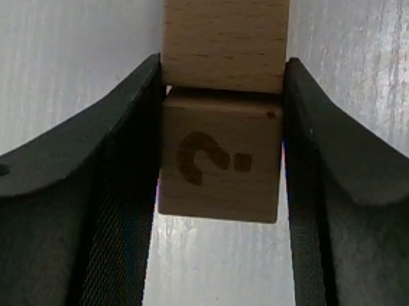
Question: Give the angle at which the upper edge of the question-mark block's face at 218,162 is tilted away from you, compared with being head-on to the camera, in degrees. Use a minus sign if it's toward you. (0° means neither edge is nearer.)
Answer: -21

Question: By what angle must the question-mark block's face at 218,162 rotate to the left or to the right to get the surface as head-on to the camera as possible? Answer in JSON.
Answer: {"turn": "right", "degrees": 8}

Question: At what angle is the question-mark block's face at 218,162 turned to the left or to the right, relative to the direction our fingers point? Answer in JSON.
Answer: {"direction": "left", "degrees": 6}

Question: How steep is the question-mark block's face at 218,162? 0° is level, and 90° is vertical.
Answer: 4 degrees.

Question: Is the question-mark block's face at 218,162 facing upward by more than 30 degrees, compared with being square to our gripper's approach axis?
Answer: Yes.

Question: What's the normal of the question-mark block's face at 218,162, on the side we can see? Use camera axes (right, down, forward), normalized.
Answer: (-0.15, 0.34, -0.93)

